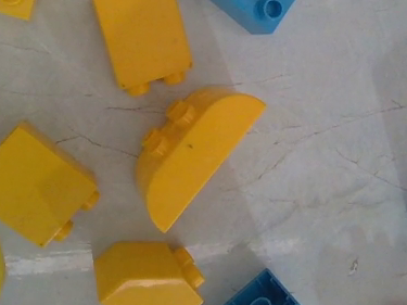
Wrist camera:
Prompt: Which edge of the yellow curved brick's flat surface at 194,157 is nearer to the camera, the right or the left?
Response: Left

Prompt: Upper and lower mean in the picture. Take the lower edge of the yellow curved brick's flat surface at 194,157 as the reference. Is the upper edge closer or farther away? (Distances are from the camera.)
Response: Closer

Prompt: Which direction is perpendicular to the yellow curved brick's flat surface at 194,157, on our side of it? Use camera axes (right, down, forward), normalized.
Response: x=0.30, y=0.25, z=-0.92

